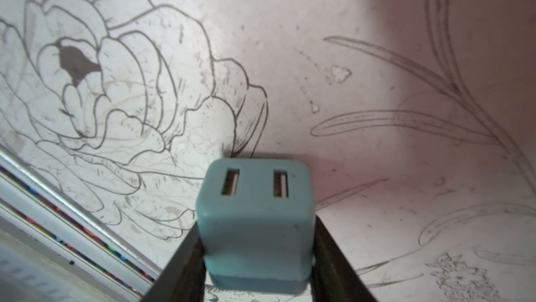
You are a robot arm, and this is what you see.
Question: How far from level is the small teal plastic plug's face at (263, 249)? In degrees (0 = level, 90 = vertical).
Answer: 9°

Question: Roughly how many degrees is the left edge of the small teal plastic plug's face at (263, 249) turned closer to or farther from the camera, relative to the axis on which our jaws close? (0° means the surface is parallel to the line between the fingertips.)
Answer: 4° farther from the camera

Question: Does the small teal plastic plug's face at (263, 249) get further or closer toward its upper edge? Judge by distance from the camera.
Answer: Closer

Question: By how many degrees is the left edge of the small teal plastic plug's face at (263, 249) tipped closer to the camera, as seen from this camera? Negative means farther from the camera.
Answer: -6

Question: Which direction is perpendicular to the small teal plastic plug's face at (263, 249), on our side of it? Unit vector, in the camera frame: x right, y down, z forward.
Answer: [-0.04, 0.54, -0.84]

